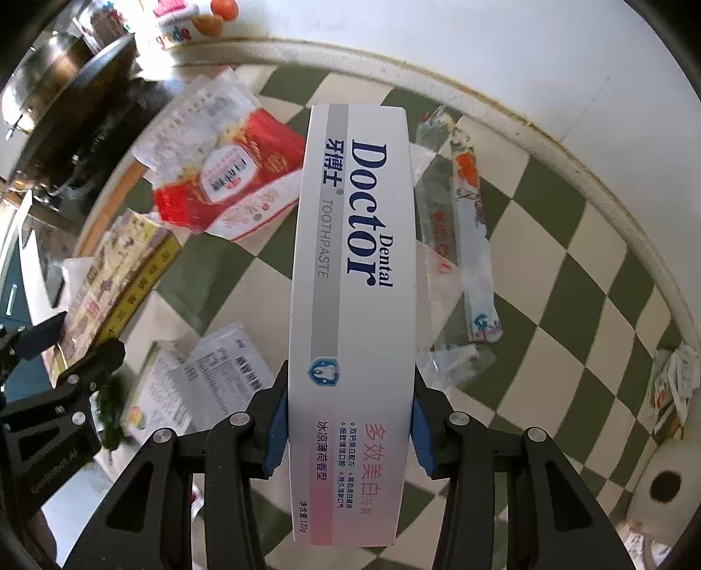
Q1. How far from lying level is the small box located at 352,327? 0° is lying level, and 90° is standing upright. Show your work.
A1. Ends: upper 363,104; lower 339,546
Axis, lower to upper (right, down, forward): x=0.05, y=-0.99, z=0.15
Up: x=-0.03, y=-0.19, z=-0.98
Result: 3°

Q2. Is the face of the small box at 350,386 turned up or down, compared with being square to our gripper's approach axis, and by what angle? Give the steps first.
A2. Normal (right, down, forward): x=0.05, y=-0.17, z=-0.99
Fingers: x=-0.01, y=-0.20, z=0.98
Result: Up by 21°

